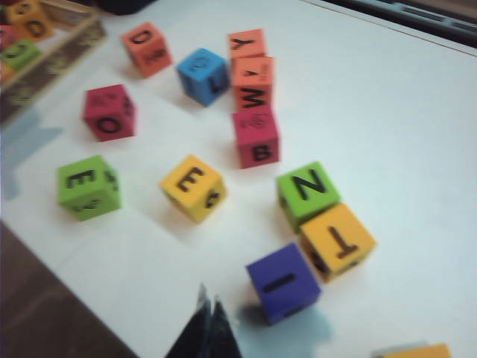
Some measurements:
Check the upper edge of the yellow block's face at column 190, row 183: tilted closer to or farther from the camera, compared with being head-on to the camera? Farther.
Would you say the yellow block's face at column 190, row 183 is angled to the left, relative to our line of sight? Yes.
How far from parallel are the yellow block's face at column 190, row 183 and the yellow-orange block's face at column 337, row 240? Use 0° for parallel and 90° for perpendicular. 0 degrees.
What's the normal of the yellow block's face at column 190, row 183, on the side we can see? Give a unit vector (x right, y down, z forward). [-0.13, -0.50, -0.86]
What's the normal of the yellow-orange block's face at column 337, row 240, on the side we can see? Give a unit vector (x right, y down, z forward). [-0.13, -0.50, -0.86]
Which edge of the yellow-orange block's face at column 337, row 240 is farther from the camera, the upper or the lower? Upper.
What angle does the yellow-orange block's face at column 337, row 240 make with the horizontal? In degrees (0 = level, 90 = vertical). 0 degrees.
